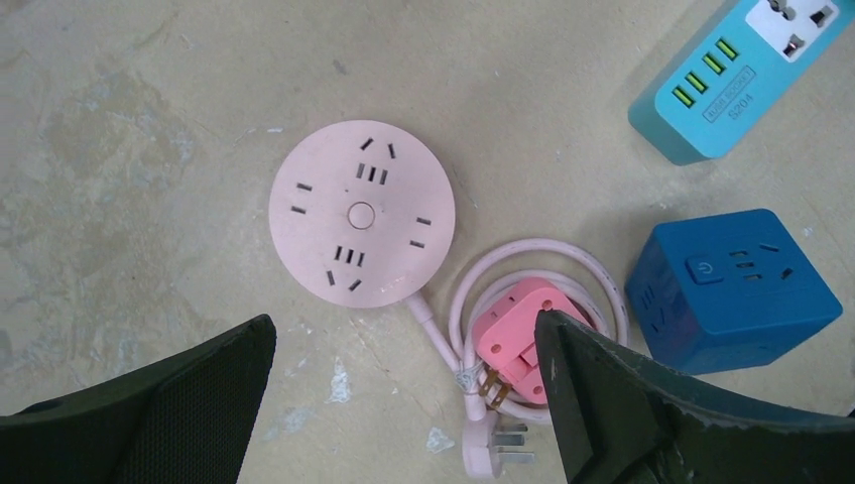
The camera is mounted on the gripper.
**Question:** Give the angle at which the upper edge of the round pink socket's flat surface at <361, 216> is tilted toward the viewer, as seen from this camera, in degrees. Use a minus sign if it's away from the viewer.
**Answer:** 1

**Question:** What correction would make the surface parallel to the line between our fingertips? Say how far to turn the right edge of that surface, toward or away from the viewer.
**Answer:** turn it away from the viewer by 2°

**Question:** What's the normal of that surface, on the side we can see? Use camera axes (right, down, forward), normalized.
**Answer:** x=-0.04, y=0.07, z=-1.00

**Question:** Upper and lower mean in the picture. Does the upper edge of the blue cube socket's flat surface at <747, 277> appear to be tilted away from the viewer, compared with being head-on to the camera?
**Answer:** yes

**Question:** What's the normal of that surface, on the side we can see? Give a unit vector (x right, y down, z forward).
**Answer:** x=-0.14, y=-0.56, z=-0.81

